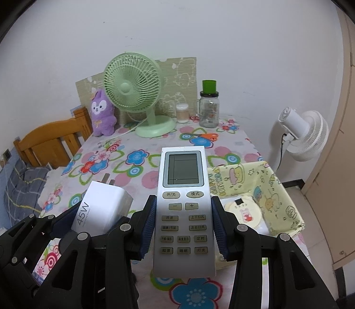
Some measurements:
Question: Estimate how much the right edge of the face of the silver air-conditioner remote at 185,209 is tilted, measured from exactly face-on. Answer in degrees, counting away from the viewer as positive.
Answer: -4

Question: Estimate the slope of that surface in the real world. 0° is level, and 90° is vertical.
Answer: 12°

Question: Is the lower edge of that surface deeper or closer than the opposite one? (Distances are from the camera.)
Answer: closer

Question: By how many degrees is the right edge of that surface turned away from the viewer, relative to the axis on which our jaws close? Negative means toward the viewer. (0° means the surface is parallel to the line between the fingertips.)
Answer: -5

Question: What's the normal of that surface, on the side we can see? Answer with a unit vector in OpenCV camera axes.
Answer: (-0.11, -0.65, -0.75)

